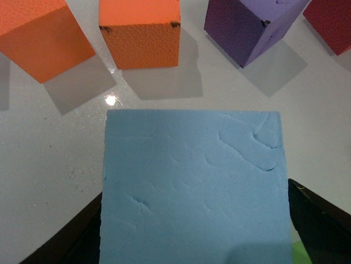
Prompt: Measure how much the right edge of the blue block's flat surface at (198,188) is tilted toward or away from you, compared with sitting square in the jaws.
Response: 0 deg

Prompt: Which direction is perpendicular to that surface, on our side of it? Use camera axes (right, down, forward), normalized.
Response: x=0.02, y=-0.28, z=-0.96

